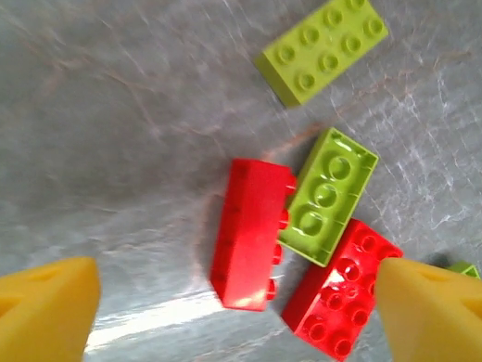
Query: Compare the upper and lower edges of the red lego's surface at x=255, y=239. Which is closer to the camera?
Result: upper
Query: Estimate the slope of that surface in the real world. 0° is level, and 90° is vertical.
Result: 1 degree
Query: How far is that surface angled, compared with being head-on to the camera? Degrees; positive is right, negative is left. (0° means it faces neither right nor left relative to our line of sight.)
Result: 17
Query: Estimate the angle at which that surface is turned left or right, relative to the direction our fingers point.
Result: 16 degrees right
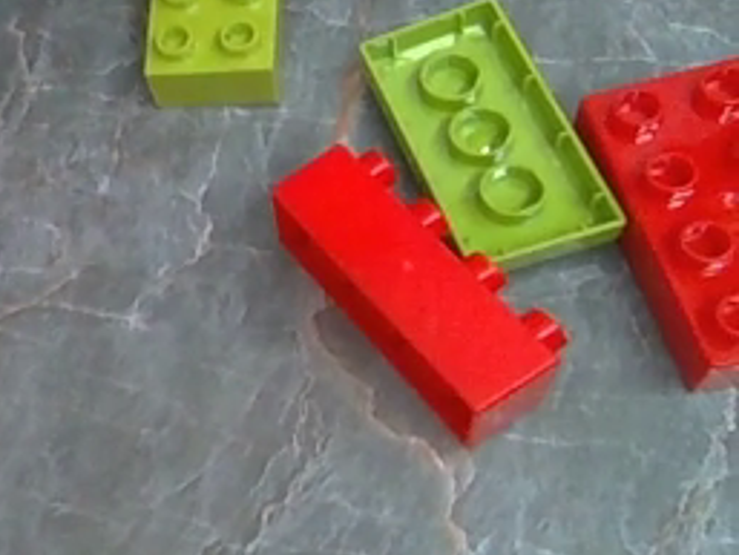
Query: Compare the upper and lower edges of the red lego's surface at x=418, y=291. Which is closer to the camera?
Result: lower
